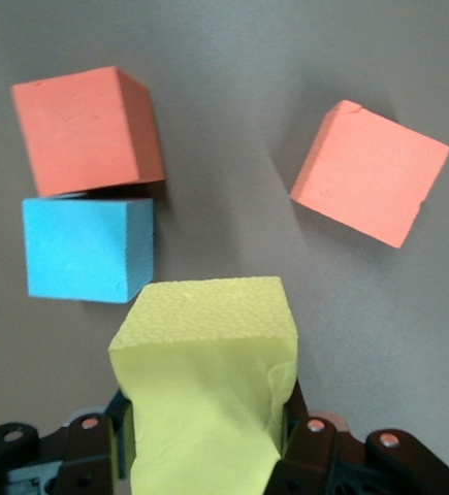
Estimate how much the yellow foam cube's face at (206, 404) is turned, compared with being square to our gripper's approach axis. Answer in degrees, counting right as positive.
-1
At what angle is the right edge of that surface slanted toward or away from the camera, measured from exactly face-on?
5 degrees toward
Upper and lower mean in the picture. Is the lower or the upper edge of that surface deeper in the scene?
lower
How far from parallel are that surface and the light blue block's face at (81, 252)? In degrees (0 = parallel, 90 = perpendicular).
5 degrees
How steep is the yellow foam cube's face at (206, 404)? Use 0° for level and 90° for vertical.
5 degrees
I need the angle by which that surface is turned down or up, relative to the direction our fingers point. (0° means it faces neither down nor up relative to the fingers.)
9 degrees down
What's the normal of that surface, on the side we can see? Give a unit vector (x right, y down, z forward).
[-0.04, 0.24, -0.97]
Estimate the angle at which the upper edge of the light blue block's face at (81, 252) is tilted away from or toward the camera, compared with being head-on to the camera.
12 degrees toward
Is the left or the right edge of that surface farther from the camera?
left
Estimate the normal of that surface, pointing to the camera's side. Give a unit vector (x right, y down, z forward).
[-0.09, 0.18, -0.98]
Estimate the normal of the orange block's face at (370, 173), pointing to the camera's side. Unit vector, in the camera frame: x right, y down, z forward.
[-0.10, 0.16, -0.98]
